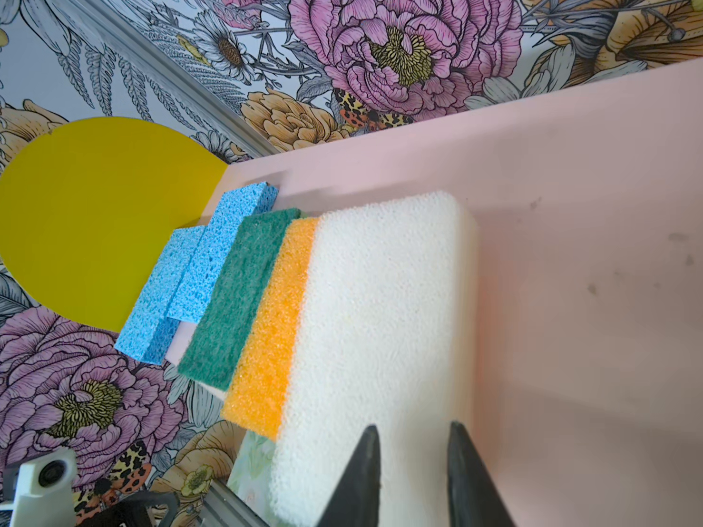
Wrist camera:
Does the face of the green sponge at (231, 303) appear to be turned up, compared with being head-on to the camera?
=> yes
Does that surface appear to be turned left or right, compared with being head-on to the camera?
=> left
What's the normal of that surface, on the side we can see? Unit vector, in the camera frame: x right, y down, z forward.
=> (-0.65, -0.40, -0.65)
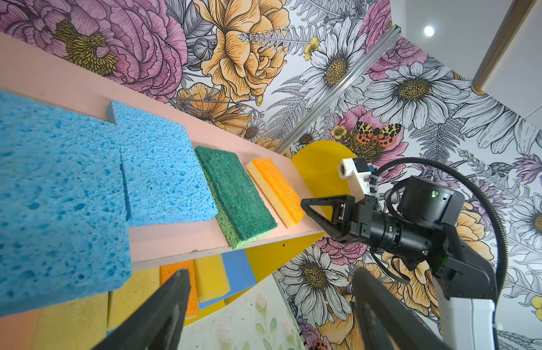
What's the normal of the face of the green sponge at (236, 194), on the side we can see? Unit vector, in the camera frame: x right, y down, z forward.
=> (0.69, -0.62, -0.38)
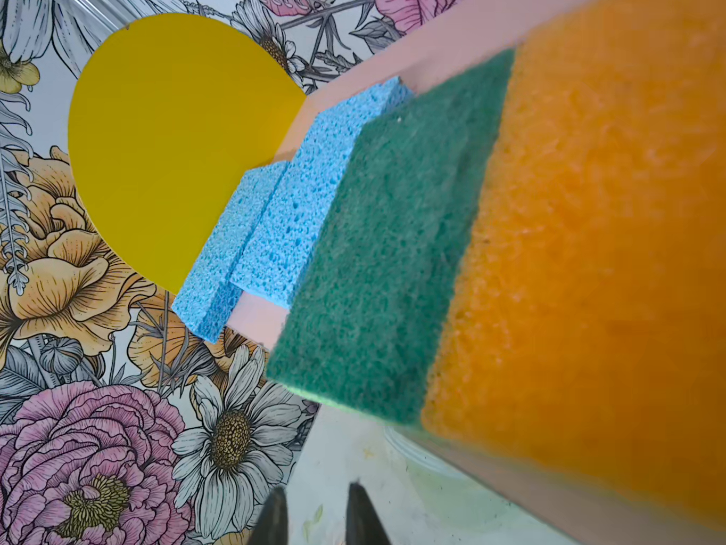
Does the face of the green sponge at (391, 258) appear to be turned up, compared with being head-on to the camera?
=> yes
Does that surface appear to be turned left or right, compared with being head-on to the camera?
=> left
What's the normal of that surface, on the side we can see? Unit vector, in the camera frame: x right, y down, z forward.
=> (-0.63, -0.49, -0.60)
